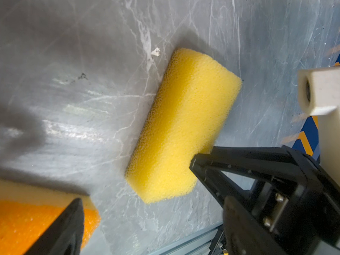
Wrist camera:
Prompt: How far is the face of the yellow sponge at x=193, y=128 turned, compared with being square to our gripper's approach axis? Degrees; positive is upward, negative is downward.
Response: 0

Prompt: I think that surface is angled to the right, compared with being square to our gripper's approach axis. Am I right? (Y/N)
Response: Y

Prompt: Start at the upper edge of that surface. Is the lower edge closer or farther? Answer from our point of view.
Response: farther

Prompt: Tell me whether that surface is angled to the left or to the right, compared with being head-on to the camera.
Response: right

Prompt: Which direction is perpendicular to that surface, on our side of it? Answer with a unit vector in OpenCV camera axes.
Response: (0.62, 0.47, -0.63)

